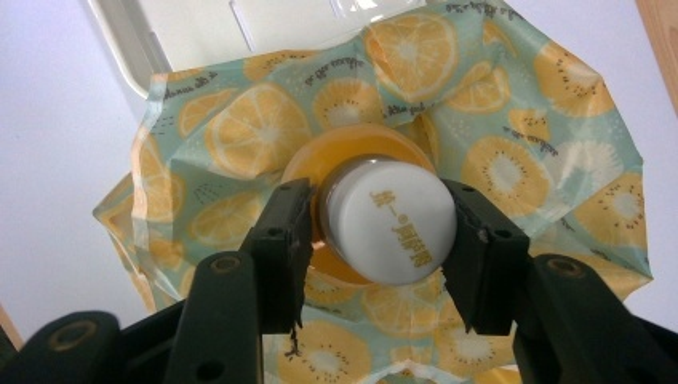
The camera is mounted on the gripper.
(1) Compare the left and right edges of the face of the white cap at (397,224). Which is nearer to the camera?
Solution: The left edge.
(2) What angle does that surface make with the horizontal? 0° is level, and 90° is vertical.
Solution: 5 degrees.
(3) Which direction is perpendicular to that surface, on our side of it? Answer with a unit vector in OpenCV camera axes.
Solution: (0.10, -0.03, -0.99)
